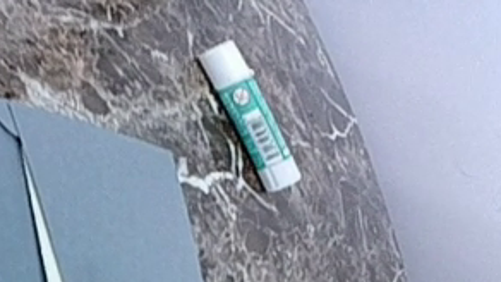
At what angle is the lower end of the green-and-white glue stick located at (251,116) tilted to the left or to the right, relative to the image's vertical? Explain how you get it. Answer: Ends: lower (284,186); upper (214,47)
Result: 26 deg right.
